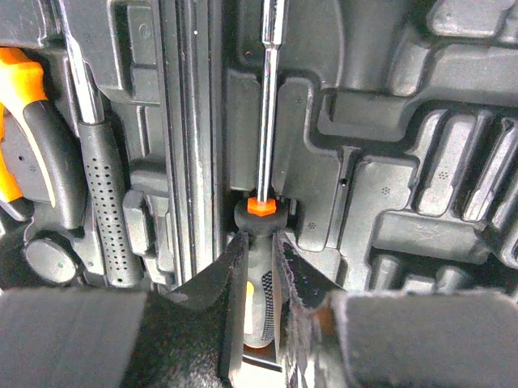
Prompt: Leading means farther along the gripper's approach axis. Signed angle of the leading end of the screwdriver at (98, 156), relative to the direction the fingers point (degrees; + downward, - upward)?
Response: -70

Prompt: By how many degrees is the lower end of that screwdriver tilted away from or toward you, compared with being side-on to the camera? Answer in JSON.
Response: {"direction": "away", "degrees": 26}

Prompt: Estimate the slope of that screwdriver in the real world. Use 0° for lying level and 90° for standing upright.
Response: 1 deg

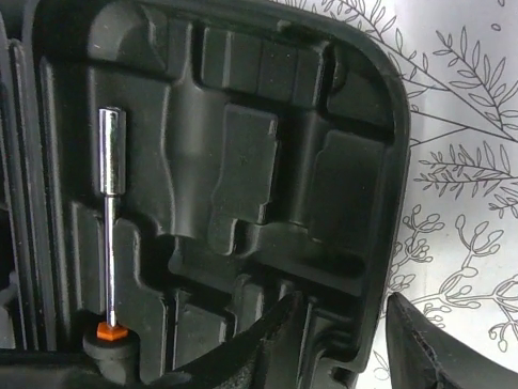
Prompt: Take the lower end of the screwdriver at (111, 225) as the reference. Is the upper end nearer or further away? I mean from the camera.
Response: Nearer

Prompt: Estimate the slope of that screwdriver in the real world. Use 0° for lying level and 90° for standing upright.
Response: 5 deg

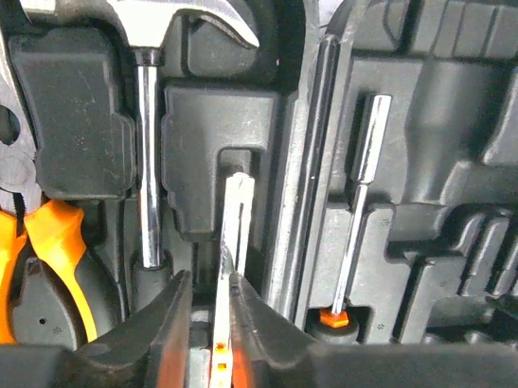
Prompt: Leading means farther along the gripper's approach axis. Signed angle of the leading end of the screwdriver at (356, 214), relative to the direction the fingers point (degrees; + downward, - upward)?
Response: -63

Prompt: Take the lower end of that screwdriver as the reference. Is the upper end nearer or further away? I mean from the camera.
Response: Nearer

